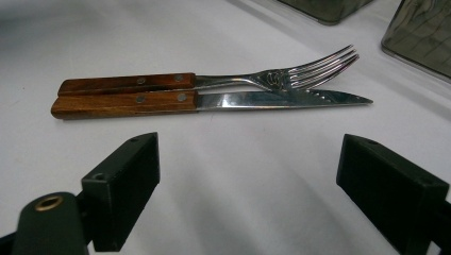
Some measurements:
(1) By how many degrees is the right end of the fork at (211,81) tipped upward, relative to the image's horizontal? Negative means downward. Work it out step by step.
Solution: Ends: right (357,75); left (56,88)
Result: 2
